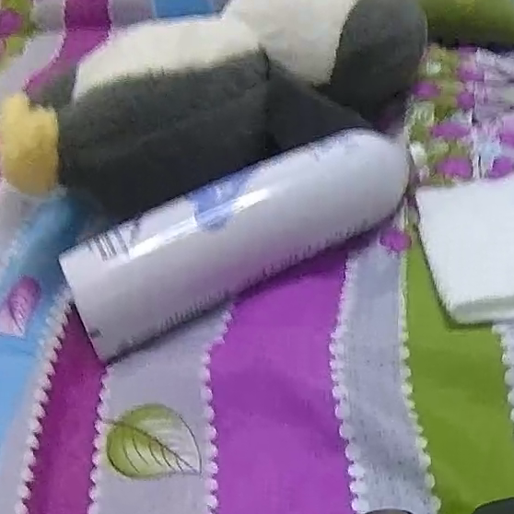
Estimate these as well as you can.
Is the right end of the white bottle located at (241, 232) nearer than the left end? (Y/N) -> N
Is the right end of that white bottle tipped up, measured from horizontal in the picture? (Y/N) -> Y
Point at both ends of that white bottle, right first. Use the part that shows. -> (409, 152) and (82, 322)
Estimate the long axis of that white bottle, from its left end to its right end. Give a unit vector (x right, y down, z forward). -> (0.86, -0.43, 0.27)
